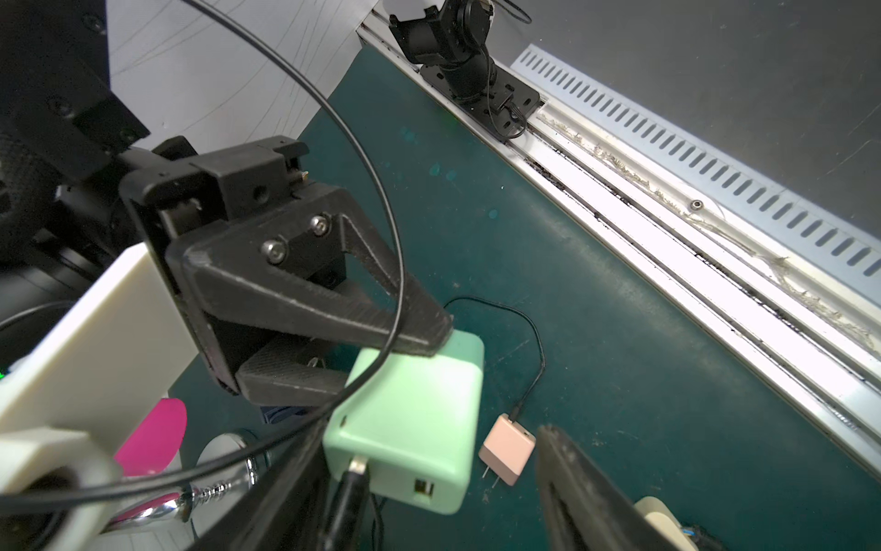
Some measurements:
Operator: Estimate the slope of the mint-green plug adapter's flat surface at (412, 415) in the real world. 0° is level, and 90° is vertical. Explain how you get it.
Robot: Normal (right, down, forward): [0.16, -0.68, -0.71]
Up: [-0.41, -0.20, -0.89]
Result: 45°.
